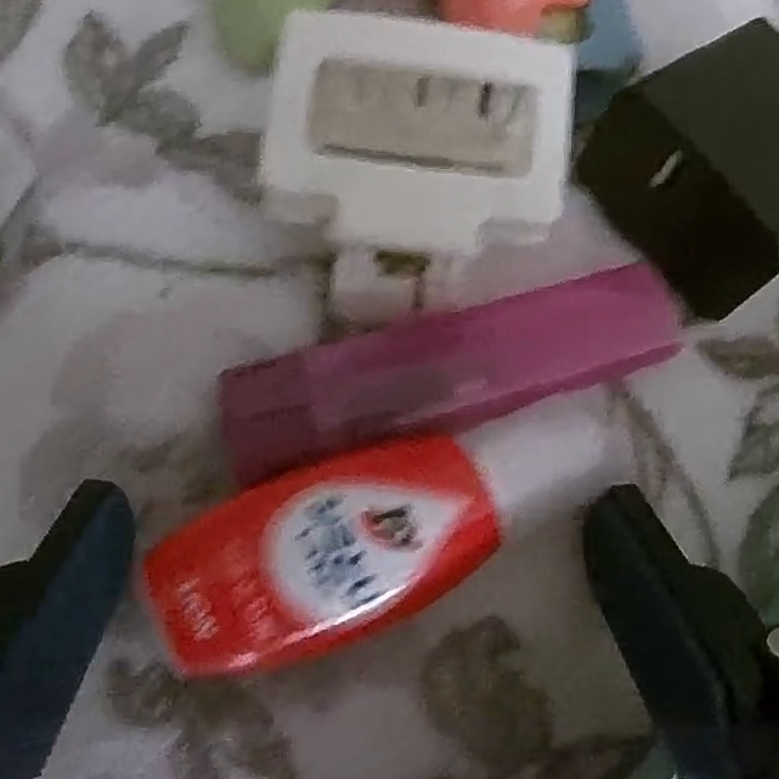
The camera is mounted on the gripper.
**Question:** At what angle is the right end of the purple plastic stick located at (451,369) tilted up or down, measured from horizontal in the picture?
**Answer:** up by 15 degrees

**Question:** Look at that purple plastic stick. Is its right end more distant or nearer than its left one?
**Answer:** more distant

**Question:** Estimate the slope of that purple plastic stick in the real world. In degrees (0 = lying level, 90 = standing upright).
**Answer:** 1 degree

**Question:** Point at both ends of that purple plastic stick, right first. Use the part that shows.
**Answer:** (678,303) and (221,429)

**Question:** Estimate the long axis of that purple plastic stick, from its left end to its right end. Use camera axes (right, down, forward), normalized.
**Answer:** x=0.96, y=-0.25, z=0.14

